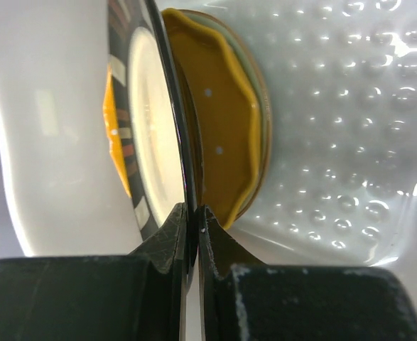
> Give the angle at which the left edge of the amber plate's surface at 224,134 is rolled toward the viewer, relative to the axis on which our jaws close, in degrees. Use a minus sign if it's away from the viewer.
-36
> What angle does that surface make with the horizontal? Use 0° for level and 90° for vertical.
9°
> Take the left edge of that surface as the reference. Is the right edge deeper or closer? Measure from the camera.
Closer
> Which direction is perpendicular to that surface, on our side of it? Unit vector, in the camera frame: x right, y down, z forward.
[-0.55, 0.15, -0.82]
